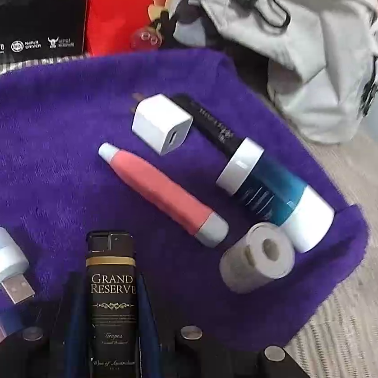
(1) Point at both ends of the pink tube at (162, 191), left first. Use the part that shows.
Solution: (100, 145) and (222, 240)
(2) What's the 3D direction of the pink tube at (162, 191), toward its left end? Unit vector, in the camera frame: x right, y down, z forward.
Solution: [-0.79, -0.60, 0.10]
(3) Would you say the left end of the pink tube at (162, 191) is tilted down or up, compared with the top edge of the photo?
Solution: Up.
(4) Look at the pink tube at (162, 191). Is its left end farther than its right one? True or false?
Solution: True.
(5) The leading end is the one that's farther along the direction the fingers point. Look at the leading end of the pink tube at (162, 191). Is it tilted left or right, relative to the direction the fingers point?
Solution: Left.
